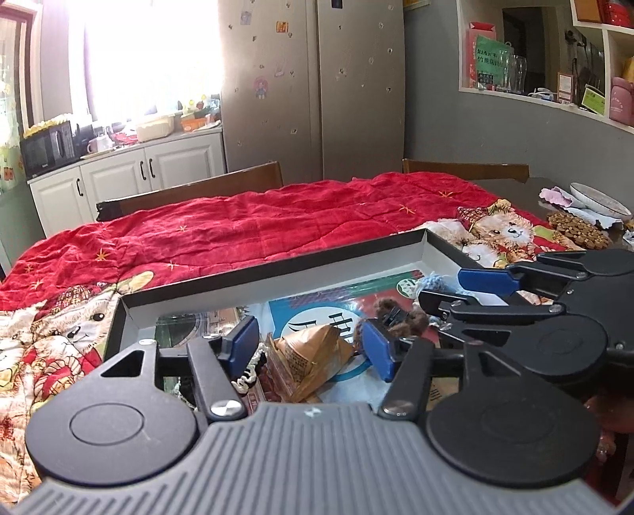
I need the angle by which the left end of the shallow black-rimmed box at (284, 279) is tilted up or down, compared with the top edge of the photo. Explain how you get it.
Ends: left (95, 317); right (473, 234)
Result: down by 12 degrees
